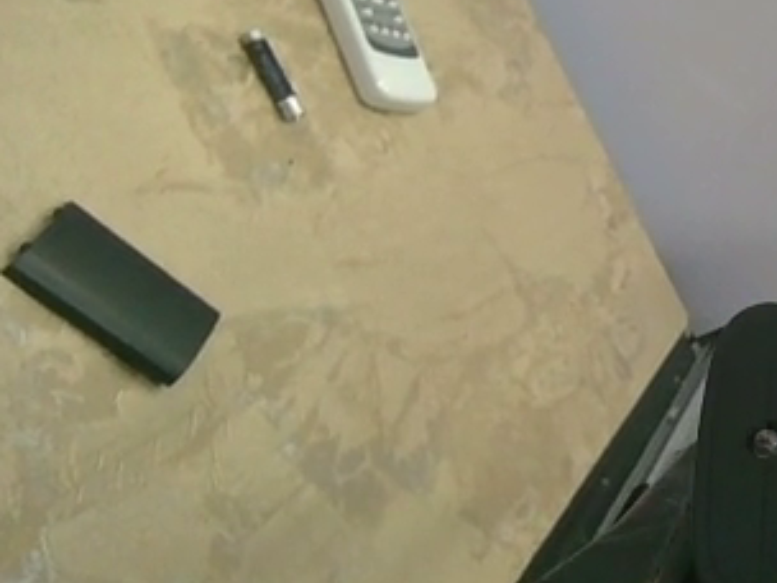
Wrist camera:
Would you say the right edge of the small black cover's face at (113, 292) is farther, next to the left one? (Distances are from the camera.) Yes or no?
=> yes
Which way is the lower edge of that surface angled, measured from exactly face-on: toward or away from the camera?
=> toward
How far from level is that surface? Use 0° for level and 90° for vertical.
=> 4°
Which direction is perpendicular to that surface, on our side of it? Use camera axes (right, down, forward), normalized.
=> (0.68, -0.38, -0.63)
